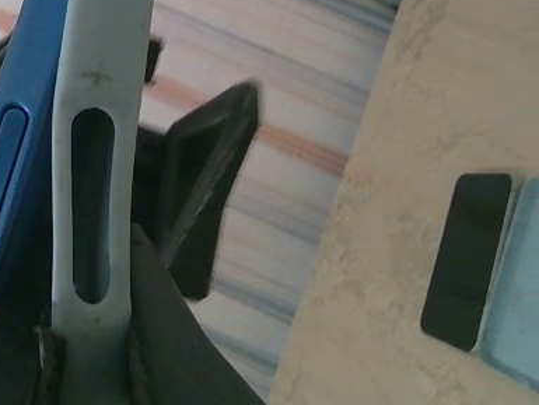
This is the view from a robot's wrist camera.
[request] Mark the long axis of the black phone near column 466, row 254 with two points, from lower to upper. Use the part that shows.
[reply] column 446, row 342 and column 486, row 169
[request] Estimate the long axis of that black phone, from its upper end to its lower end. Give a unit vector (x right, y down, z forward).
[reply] (-0.33, 0.94, -0.11)
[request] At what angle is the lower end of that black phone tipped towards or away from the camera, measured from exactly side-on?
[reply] towards by 8°
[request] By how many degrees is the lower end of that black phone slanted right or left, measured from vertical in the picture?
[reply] left by 13°
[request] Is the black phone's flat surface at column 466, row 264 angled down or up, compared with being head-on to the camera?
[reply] up
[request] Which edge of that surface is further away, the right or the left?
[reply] left
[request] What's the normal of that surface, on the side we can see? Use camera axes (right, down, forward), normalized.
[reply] (-0.88, -0.34, -0.32)
